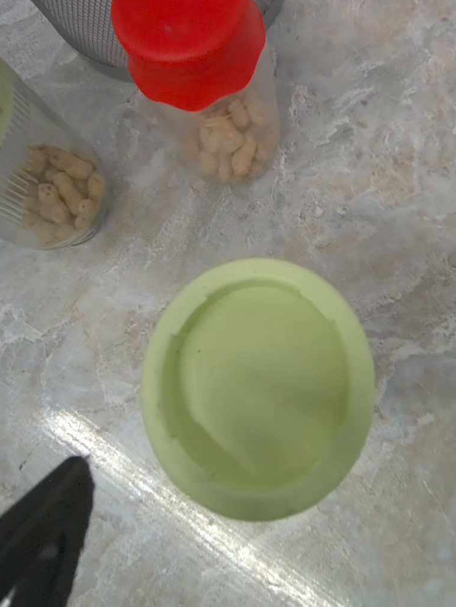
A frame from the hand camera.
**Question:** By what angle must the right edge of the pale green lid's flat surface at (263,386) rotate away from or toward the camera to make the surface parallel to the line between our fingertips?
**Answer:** Turn it away from the camera by 3°.

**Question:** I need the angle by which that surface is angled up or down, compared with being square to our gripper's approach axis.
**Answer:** Up by 41°.

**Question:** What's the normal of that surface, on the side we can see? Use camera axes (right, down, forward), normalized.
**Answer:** x=-0.20, y=-0.14, z=-0.97

